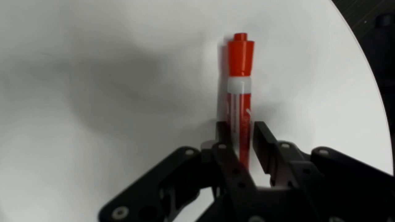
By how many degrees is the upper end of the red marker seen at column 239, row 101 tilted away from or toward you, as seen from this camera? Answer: 8 degrees toward
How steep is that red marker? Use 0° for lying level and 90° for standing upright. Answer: 5 degrees
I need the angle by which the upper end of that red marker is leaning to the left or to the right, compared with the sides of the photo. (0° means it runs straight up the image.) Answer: 1 degree left
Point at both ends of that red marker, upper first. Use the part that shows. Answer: column 238, row 33 and column 240, row 168
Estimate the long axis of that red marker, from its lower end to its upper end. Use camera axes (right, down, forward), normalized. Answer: (-0.05, -0.99, -0.16)
